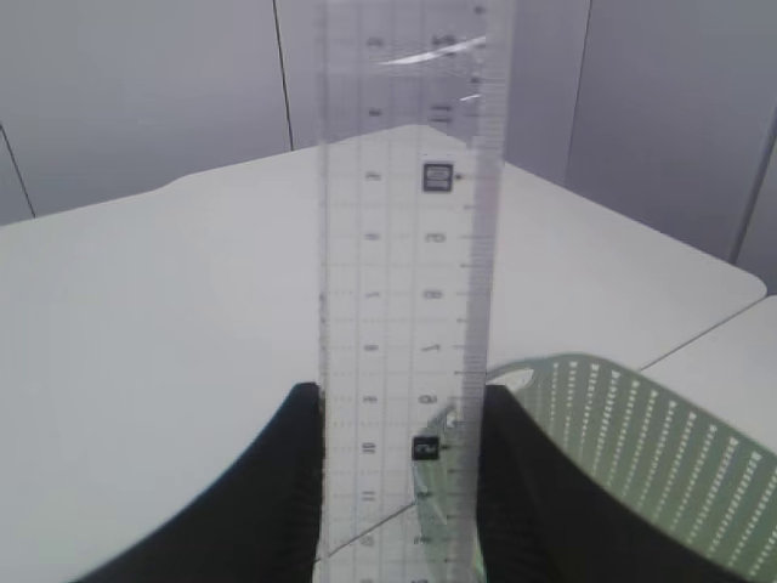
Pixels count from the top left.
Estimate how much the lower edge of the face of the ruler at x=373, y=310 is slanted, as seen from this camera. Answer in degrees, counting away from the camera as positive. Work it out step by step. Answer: Normal (right, down, forward): (-0.01, 0.26, -0.97)
Result: 17
